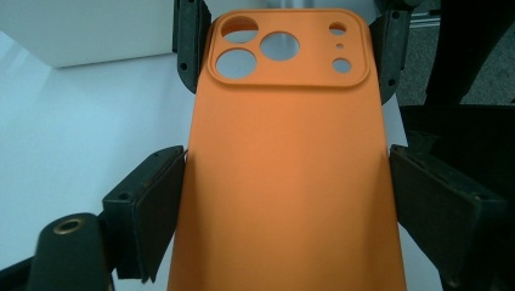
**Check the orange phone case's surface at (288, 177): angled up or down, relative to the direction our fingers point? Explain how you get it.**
Normal (right, down, forward): (-0.01, -0.38, -0.92)
Fingers: (0.00, -0.30, 0.95)
Result: up

